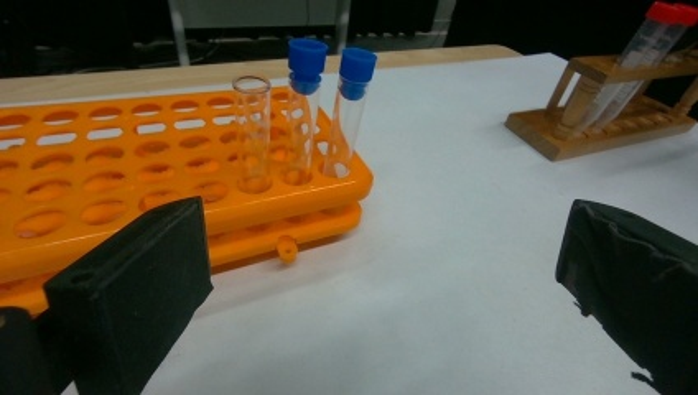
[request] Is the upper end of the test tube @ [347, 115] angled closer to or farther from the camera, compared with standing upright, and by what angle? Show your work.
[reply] Ends: upper [360, 48]; lower [335, 177]
Axis, lower to upper (right, down, forward): [0.17, -0.72, -0.68]
Up: [0.13, -0.74, -0.66]
Result: Closer to the camera by 1°
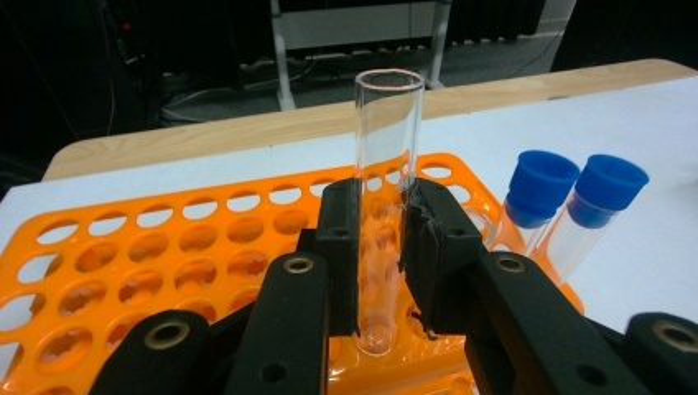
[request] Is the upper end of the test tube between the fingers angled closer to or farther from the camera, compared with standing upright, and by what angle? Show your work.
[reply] Ends: upper [392, 69]; lower [372, 354]
Axis, lower to upper (right, down, forward): [0.01, -0.87, -0.50]
Up: [0.00, -0.75, -0.67]
Result: Farther from the camera by 12°
